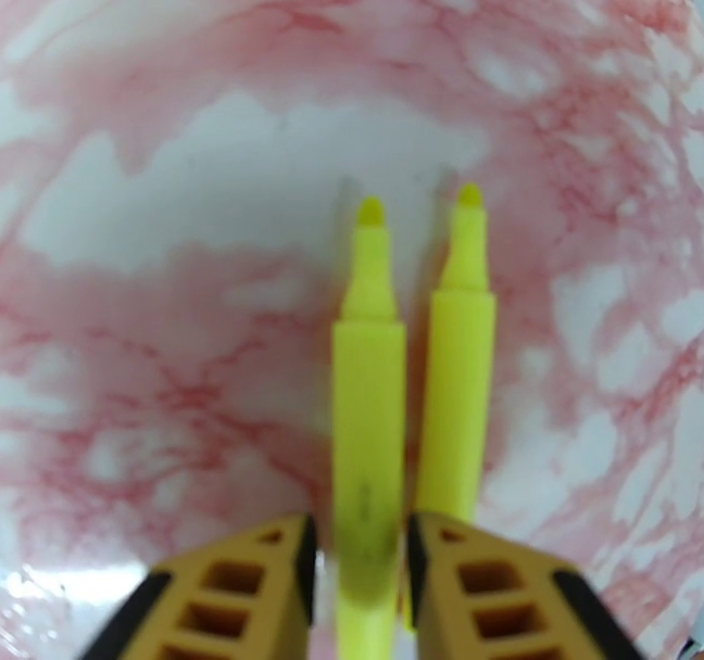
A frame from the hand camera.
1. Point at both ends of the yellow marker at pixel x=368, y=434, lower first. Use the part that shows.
x=363, y=659 and x=372, y=198
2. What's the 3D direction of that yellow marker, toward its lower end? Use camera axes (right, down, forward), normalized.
[-0.01, 1.00, 0.04]
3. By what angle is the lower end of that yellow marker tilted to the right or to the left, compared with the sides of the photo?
1 deg left
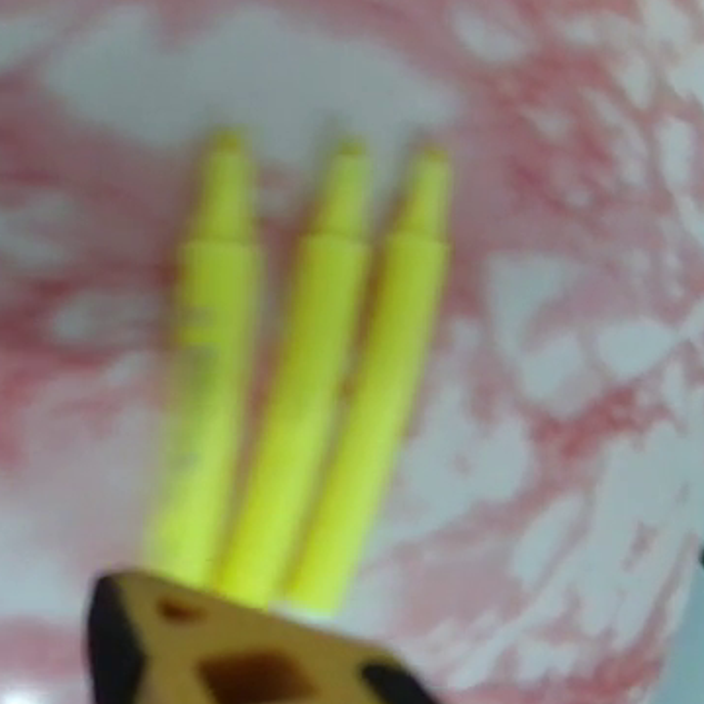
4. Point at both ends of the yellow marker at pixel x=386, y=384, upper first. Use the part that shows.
x=433, y=150 and x=310, y=610
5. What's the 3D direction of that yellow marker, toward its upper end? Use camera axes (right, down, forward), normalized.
[0.24, -0.97, 0.09]
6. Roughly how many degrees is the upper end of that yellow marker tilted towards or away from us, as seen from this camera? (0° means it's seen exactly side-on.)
4 deg away
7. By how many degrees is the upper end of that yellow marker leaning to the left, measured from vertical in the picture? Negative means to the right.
-15
